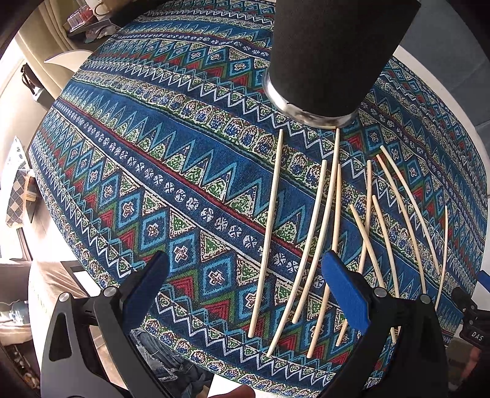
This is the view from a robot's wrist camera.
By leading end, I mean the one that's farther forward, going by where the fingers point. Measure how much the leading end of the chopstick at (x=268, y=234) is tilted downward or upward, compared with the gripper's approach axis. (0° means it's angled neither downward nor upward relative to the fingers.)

64 degrees upward

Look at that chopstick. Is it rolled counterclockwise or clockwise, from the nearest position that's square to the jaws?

clockwise

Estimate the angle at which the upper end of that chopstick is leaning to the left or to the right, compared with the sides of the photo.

8 degrees to the right

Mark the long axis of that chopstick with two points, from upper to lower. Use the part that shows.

(x=280, y=128) and (x=250, y=338)

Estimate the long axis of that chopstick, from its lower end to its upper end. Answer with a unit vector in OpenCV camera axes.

[0.15, -0.97, 0.18]

